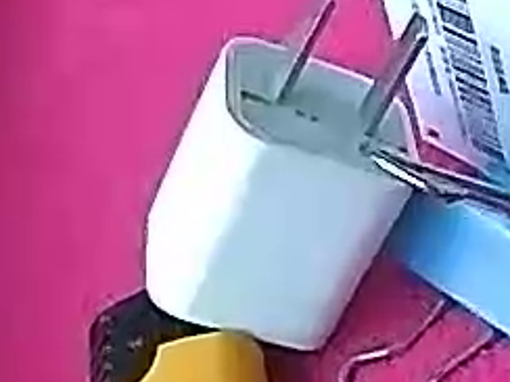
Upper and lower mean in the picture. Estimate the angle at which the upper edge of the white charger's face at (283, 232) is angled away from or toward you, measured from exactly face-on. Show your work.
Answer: Normal (right, down, forward): (0.11, 0.51, -0.86)
Result: Toward by 32°.
